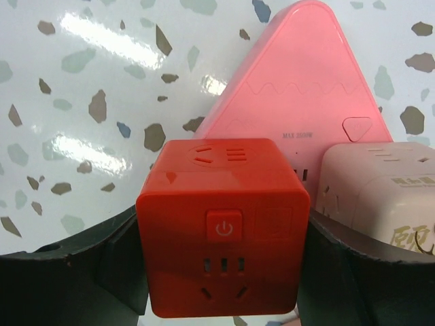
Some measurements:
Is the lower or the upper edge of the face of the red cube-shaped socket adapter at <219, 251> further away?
The lower edge
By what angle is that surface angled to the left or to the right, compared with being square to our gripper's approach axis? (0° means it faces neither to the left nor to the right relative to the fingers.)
2 degrees to the right
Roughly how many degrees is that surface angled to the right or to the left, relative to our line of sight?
1 degree to the right
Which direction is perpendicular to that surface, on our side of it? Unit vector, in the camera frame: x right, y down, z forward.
x=0.00, y=0.36, z=-0.93
